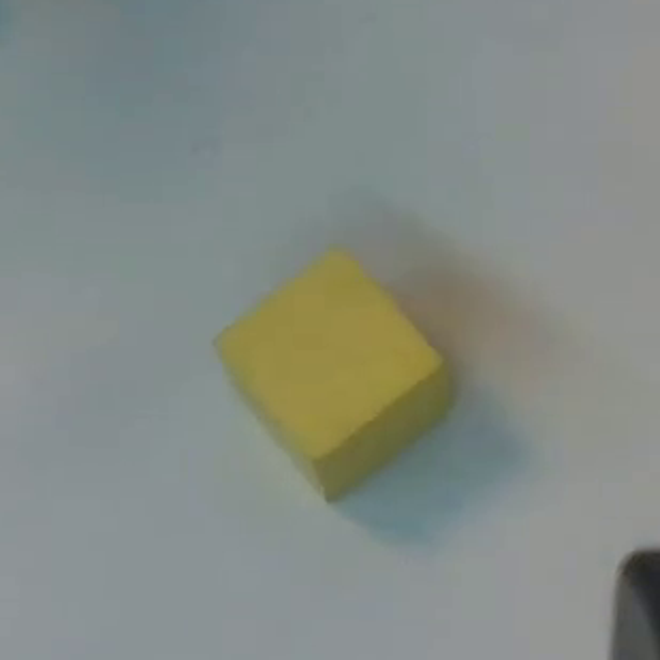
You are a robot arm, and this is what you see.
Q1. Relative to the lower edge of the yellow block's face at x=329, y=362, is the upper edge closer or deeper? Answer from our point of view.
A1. Deeper.

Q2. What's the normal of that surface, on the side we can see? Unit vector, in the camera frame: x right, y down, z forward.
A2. [-0.08, -0.32, -0.94]

